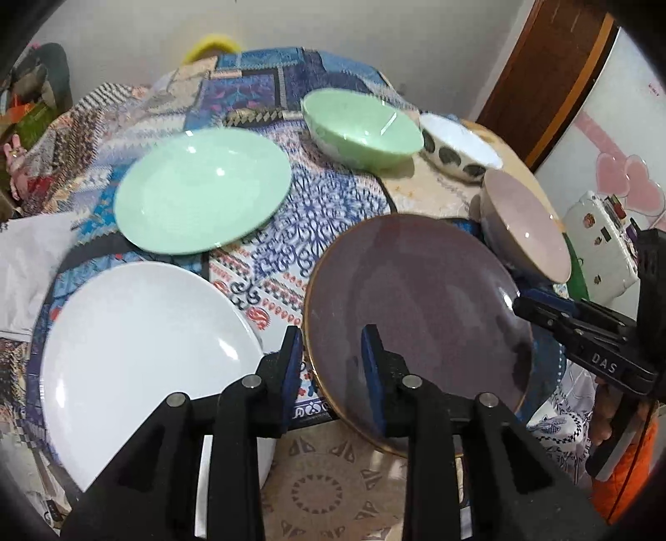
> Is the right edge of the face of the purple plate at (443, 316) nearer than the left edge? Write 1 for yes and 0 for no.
0
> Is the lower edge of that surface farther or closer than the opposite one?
closer
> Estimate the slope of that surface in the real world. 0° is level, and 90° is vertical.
3 degrees
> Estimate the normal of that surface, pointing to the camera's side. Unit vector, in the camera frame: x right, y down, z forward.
x=0.08, y=-0.51, z=-0.85
